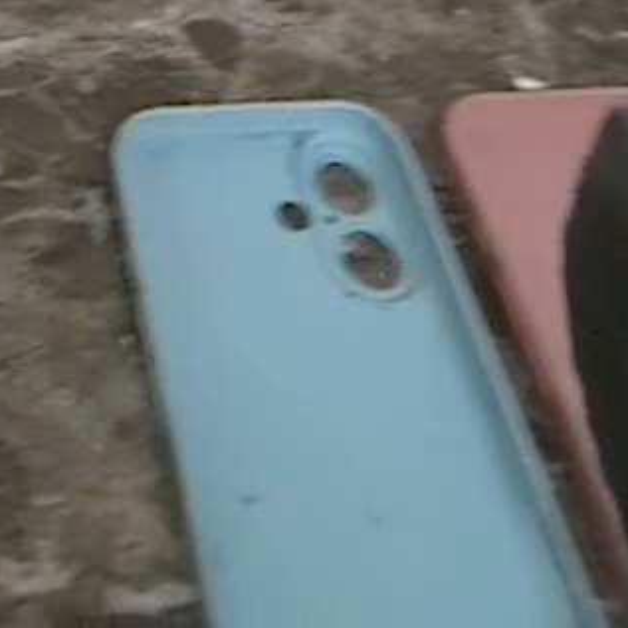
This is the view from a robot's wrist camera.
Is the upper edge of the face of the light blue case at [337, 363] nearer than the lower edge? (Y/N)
N
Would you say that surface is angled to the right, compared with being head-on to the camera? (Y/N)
Y
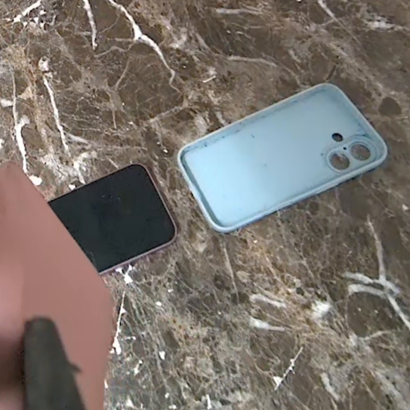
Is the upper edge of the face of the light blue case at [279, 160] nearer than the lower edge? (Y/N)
N
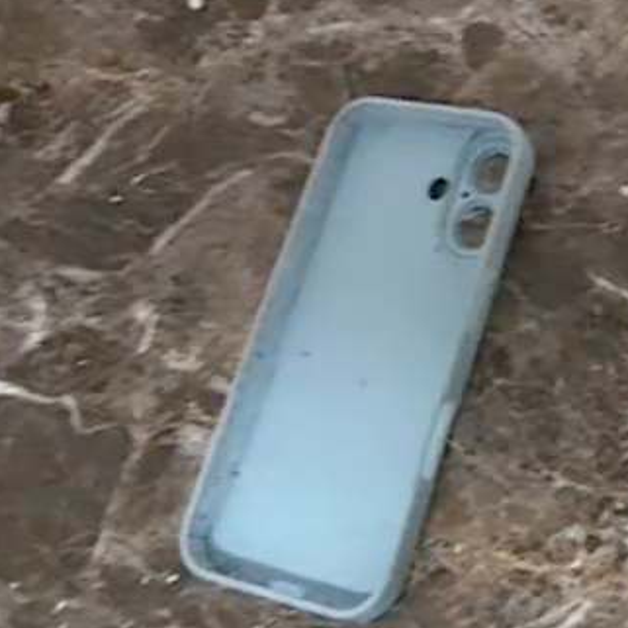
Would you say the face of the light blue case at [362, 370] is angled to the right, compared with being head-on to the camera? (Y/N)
N
